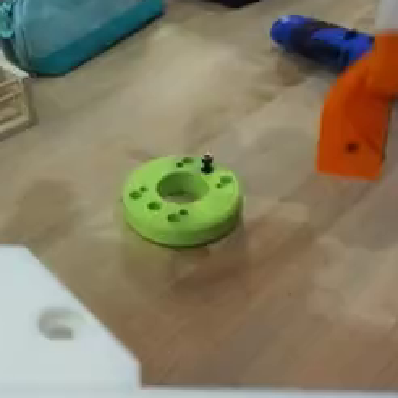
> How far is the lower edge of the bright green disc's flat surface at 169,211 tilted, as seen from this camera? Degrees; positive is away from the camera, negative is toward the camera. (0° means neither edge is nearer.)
-49
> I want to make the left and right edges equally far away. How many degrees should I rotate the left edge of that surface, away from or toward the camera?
turn it toward the camera by 3 degrees
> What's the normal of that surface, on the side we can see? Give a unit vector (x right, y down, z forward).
[0.00, -0.77, -0.64]
